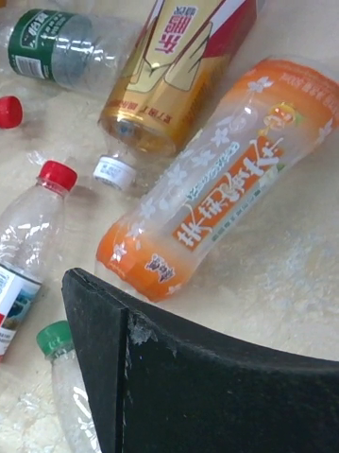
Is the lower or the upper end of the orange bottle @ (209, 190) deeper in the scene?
the upper end
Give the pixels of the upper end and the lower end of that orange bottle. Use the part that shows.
(322, 66) and (122, 286)
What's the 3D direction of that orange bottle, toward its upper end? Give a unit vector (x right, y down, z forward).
x=0.62, y=-0.78, z=0.11
